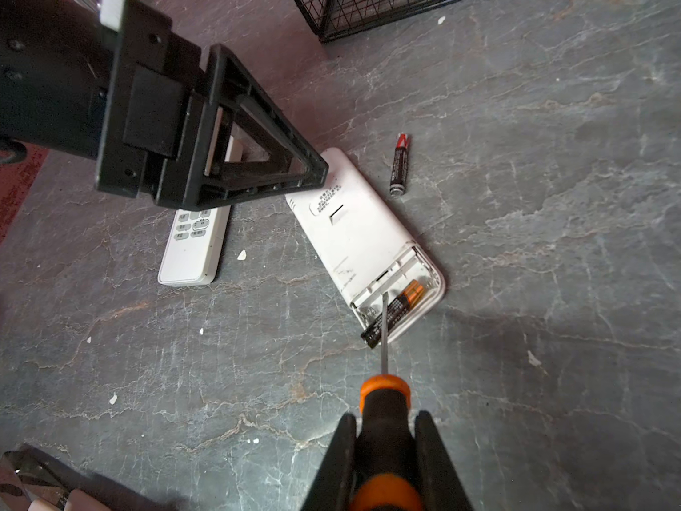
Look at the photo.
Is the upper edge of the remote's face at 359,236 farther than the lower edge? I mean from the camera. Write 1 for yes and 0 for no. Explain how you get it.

Normal (right, down, forward): (-0.47, -0.34, -0.81)
Result: 1

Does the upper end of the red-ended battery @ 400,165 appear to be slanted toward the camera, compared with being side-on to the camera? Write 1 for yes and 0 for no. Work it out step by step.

Ends: upper 405,133; lower 396,196
Axis, lower to upper (right, down, forward): (0.19, -0.95, 0.27)
Result: 0

